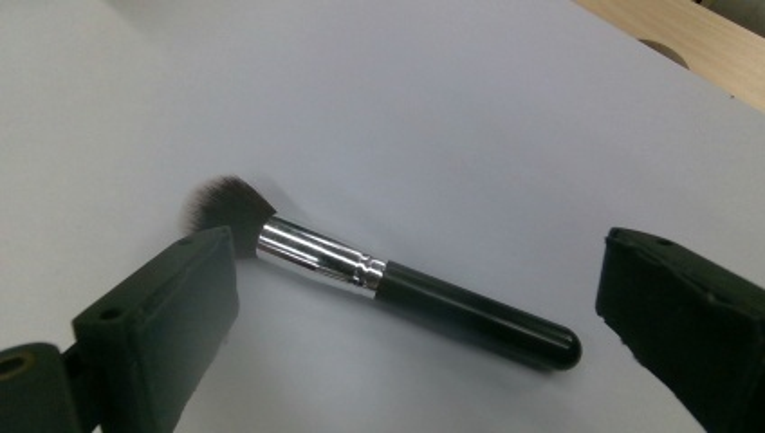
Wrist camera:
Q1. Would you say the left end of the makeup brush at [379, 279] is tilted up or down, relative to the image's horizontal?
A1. Up

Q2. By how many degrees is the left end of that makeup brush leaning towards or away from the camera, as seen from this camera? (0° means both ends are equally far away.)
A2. Away by 2°

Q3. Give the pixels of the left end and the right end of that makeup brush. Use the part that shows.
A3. [191, 200] and [577, 362]

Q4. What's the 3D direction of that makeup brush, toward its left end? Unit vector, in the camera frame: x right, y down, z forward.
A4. x=-0.92, y=-0.37, z=0.08

